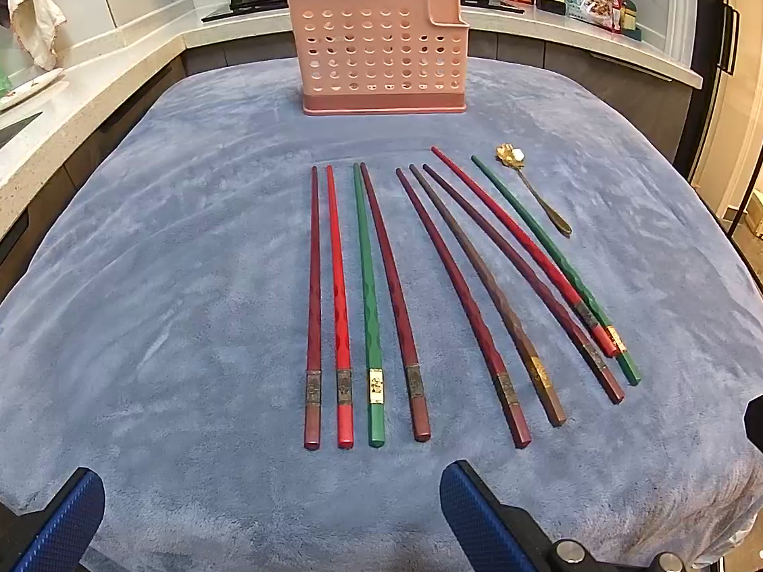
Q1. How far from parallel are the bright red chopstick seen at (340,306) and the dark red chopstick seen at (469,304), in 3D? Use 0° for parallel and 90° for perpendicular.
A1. 7°.

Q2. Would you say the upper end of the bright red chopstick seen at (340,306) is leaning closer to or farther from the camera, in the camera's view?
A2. Farther.

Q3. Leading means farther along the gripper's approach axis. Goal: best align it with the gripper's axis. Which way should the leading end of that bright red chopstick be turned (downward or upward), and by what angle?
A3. Turn it down by 39°.

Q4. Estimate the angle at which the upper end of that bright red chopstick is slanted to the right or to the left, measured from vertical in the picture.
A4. Left by 4°.

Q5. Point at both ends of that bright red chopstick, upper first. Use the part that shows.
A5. (328,165) and (346,448)

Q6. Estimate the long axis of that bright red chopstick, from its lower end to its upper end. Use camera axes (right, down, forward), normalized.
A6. x=-0.11, y=-0.72, z=0.69

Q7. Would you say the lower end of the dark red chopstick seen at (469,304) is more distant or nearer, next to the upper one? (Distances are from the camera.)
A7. Nearer.

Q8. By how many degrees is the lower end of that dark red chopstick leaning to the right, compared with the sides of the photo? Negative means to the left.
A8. 25

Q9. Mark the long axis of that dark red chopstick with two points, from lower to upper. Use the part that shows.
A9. (525,446) and (396,168)

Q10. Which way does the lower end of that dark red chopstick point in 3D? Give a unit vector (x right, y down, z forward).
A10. x=0.23, y=0.70, z=-0.67

